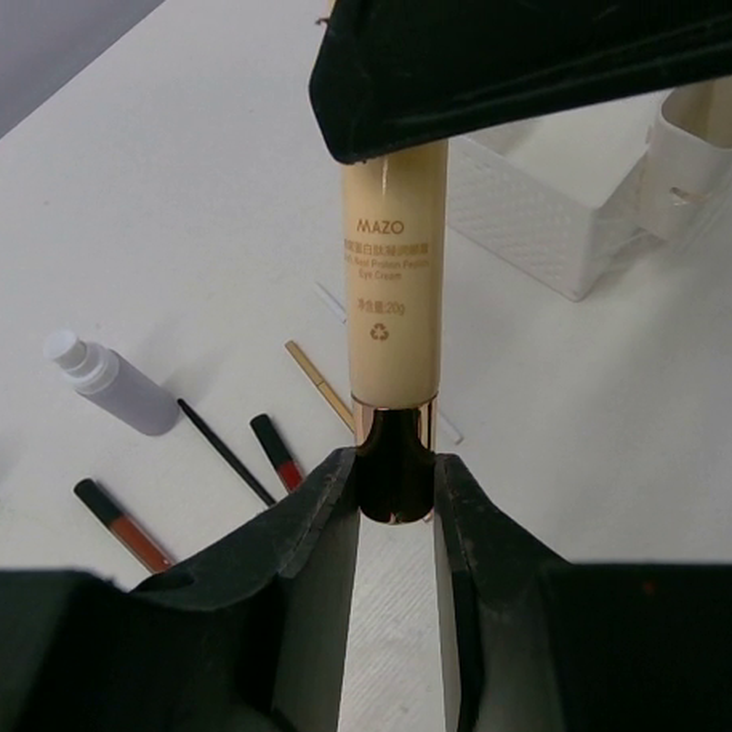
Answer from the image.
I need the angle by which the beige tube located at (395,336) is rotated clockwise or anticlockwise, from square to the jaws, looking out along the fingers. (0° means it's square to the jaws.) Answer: 1 degree clockwise
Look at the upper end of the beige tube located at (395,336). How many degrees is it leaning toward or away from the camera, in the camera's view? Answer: 22 degrees toward
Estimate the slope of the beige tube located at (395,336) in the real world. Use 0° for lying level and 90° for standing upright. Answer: 46 degrees
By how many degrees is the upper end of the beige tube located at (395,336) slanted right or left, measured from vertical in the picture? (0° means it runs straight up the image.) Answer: 0 degrees
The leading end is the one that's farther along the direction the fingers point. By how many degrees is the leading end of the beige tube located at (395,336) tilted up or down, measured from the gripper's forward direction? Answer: 65 degrees up
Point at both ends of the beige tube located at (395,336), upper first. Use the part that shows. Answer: (395,142) and (395,521)
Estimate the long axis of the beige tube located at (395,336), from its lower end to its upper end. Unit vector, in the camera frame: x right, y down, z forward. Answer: (-0.02, -0.92, -0.39)
